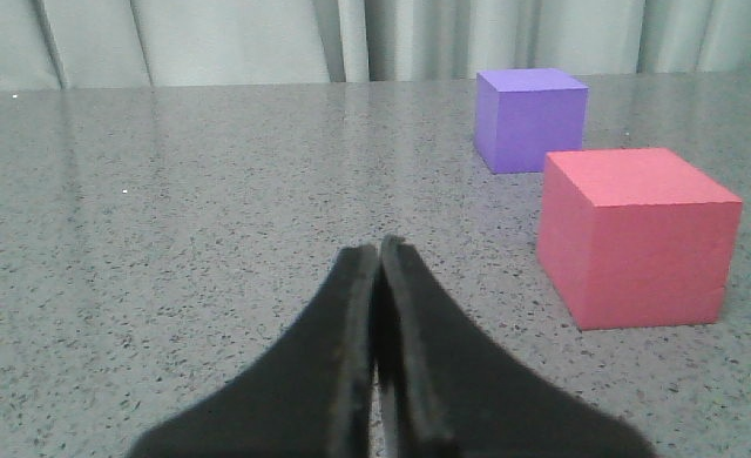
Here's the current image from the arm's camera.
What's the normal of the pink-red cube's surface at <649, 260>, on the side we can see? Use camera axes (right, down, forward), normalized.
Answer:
x=0.03, y=0.48, z=-0.88
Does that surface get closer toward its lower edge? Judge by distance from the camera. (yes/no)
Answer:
No.
